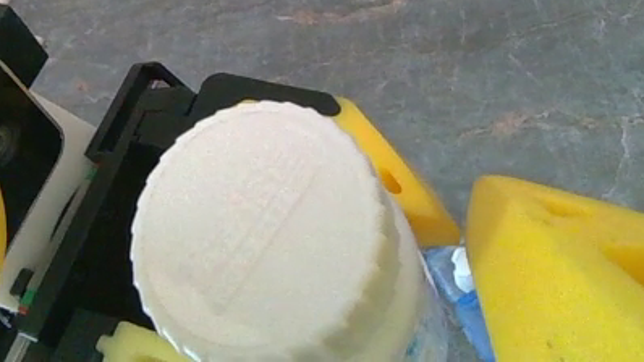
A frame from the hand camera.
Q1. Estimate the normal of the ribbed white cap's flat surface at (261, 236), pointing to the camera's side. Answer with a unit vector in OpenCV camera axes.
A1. (-0.16, -0.36, -0.92)

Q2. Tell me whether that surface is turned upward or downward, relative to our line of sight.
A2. up

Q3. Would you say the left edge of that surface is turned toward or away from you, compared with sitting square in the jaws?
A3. away

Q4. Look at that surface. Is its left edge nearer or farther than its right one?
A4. farther

